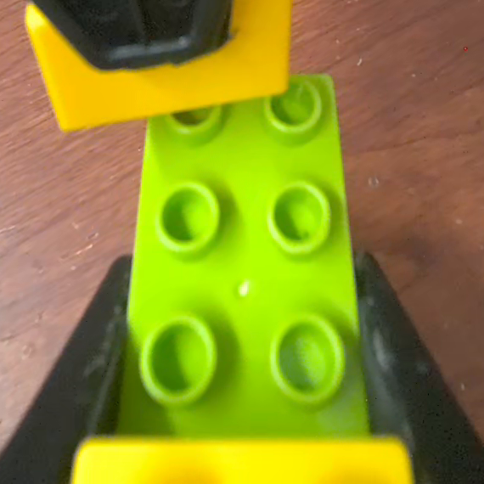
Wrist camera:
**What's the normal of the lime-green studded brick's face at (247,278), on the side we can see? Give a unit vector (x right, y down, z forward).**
[0.00, -0.16, -0.99]

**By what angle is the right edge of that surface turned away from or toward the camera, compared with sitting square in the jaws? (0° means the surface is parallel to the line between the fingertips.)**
0°

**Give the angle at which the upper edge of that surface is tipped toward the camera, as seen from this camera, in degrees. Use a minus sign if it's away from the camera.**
-6

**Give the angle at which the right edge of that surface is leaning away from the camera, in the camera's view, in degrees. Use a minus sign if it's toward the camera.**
0

